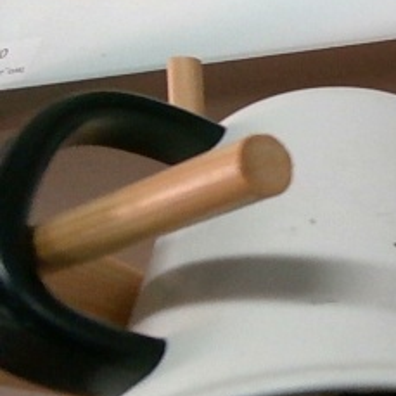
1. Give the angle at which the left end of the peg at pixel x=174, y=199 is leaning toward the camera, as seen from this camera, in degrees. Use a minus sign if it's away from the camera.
-57
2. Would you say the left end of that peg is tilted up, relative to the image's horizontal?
No
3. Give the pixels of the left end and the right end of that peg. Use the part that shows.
x=34, y=255 and x=290, y=153
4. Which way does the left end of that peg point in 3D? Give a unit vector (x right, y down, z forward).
[-0.55, 0.22, 0.81]
